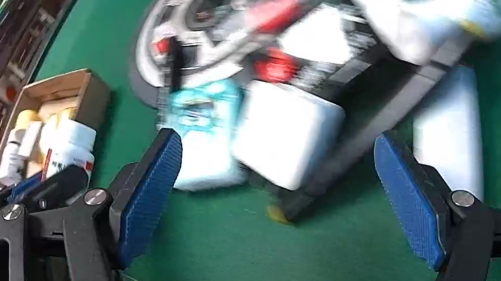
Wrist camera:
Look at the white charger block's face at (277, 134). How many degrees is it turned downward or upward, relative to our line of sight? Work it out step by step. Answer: Normal (right, down, forward): x=-0.66, y=0.04, z=-0.75
Result: downward by 2 deg
